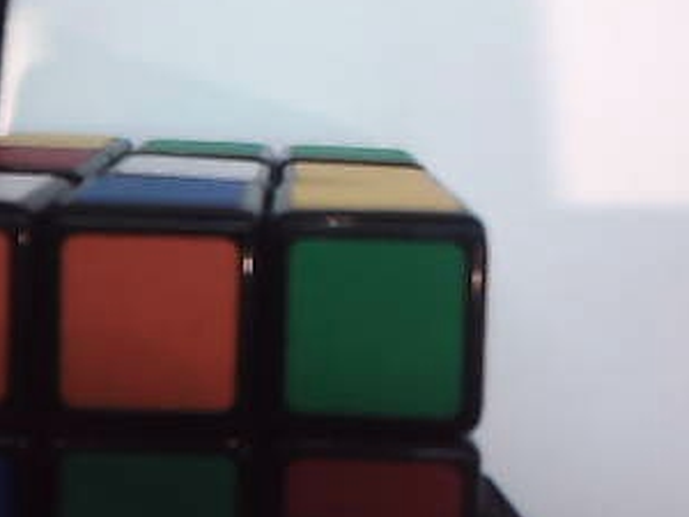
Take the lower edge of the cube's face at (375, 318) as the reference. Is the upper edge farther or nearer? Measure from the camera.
nearer

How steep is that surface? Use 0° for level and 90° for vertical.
2 degrees

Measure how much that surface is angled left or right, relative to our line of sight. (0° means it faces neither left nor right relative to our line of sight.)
right by 7 degrees

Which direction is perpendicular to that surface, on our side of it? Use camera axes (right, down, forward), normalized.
[0.09, 0.16, -0.98]

